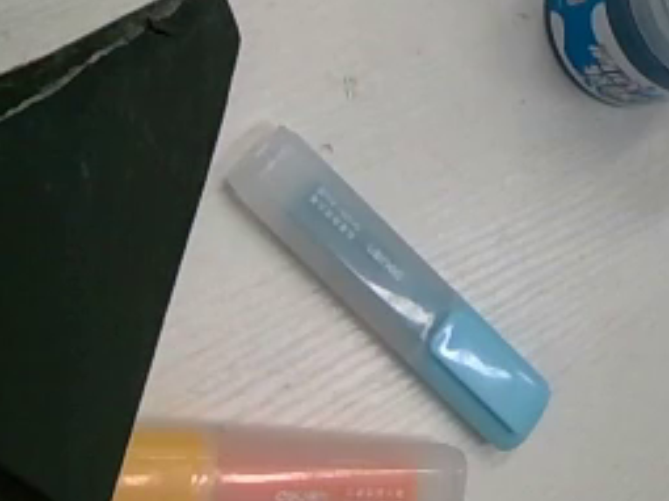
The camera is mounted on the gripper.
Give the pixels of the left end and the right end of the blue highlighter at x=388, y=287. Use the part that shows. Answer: x=251, y=152 and x=533, y=428
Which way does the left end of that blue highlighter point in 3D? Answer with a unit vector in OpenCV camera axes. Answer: x=-0.72, y=-0.68, z=-0.12
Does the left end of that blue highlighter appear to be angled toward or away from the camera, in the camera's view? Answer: toward the camera
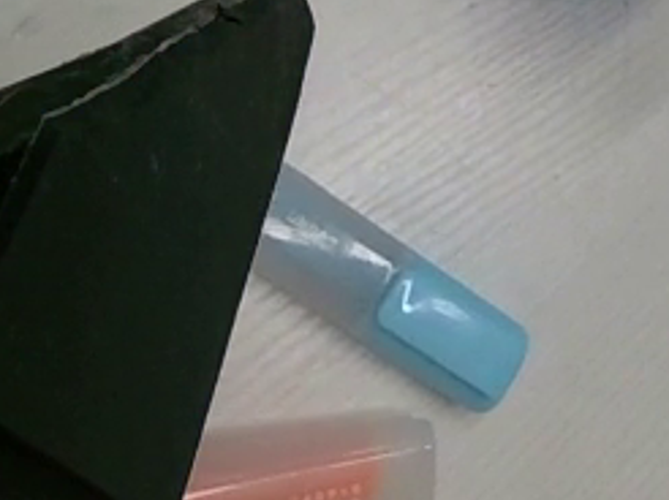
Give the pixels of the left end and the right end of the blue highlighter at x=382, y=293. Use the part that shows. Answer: x=254, y=203 and x=510, y=384
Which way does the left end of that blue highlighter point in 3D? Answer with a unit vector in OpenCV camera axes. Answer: x=-0.79, y=-0.57, z=-0.24
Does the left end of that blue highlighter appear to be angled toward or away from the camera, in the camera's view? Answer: toward the camera
